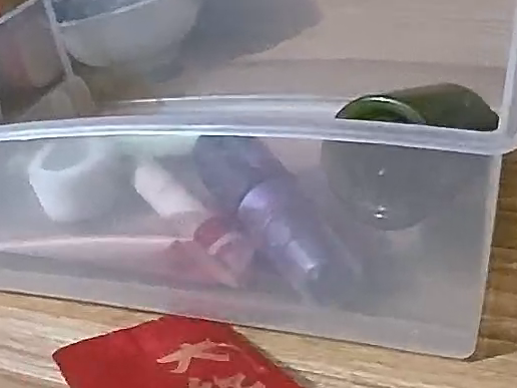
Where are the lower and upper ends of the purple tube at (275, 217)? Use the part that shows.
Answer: (345, 301) and (204, 133)
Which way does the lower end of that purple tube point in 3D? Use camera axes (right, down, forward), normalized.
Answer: x=0.60, y=0.72, z=0.36
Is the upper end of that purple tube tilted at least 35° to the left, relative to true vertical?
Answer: nope
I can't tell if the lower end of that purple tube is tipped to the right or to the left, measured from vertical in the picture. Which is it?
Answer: right
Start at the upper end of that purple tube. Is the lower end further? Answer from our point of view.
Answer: yep
